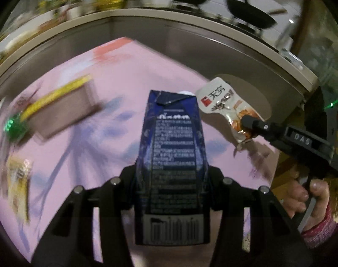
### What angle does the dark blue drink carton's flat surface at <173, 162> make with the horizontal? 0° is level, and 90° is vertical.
9°

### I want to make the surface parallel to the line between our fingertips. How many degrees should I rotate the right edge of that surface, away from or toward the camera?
Turn it away from the camera by 1°

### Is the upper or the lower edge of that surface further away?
The upper edge

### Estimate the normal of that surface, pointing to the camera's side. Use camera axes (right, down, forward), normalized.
(-0.01, -0.56, -0.83)

